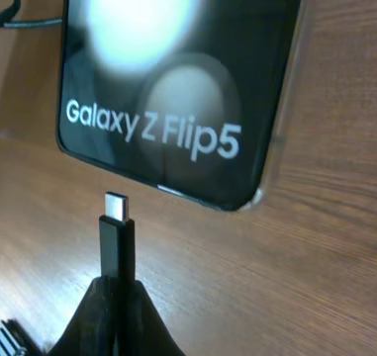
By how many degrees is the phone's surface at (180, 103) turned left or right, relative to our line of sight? left by 29°
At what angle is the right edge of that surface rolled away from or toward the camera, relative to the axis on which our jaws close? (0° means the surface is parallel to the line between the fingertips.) toward by 39°
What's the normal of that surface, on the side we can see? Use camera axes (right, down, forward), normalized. [-0.47, 0.07, -0.88]
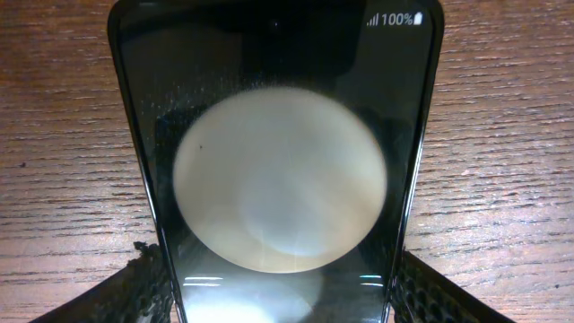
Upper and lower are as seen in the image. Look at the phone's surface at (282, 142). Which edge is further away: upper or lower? lower
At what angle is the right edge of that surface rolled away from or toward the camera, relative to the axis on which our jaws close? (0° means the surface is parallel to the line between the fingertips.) 0°
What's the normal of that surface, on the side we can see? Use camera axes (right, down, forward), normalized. [-0.01, 0.36, -0.93]
